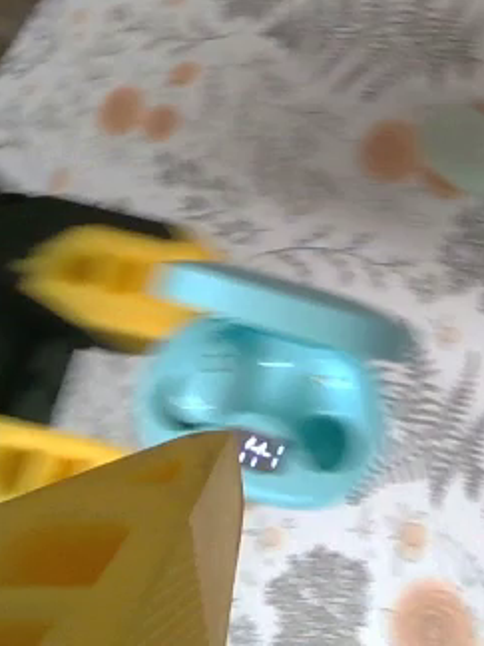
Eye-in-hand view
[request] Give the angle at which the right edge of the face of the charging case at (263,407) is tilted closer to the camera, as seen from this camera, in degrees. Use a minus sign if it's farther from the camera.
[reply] 2
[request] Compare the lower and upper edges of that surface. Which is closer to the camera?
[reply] The lower edge
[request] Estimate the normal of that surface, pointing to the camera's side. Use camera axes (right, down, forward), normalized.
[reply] (-0.06, -0.26, -0.96)
